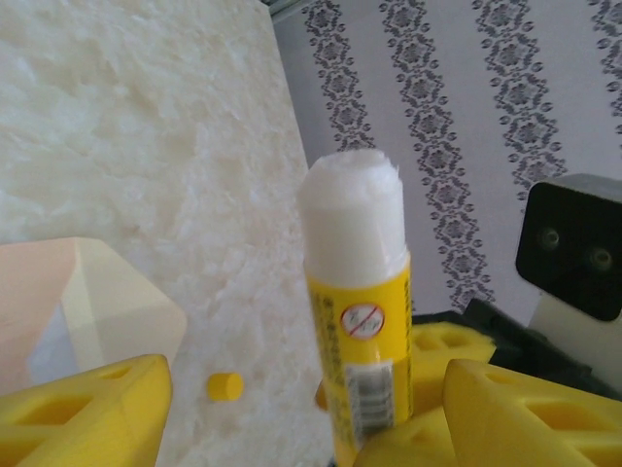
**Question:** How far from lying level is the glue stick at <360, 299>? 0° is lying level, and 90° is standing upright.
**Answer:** 15 degrees.

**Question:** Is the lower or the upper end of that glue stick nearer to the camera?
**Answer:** Upper.

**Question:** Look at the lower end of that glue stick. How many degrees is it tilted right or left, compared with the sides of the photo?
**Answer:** Right by 5 degrees.

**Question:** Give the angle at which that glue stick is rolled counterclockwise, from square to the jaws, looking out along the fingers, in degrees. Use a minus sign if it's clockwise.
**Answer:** 8

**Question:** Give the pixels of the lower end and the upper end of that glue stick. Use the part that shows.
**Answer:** <375, 466> and <347, 151>

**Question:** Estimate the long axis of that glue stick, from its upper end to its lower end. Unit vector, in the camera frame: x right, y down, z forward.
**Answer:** x=0.13, y=0.89, z=0.43

